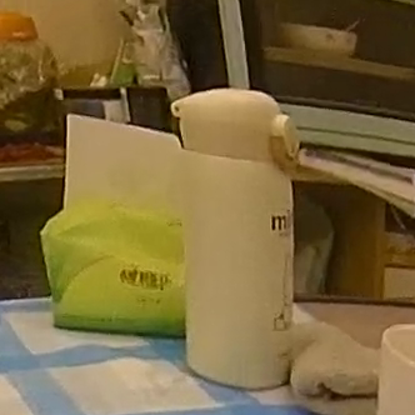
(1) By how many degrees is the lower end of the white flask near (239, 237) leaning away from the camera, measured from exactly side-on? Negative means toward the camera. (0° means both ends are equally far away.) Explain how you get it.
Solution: Ends: lower (241, 389); upper (228, 88)
Axis, upper to lower (right, down, forward): x=-0.01, y=0.98, z=0.19
Result: 13
